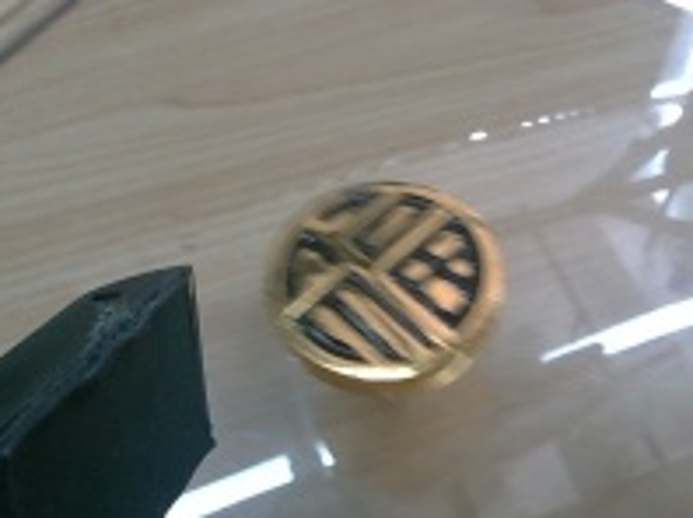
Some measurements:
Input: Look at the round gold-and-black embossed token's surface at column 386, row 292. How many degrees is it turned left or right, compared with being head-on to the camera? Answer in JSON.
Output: {"direction": "left", "degrees": 4}
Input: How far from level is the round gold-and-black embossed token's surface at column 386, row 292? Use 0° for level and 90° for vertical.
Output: 2°
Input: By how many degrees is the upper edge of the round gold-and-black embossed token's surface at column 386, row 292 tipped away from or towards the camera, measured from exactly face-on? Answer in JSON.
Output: {"direction": "away", "degrees": 30}
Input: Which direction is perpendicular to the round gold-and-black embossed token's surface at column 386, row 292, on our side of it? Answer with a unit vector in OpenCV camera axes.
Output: [-0.11, -0.53, -0.84]
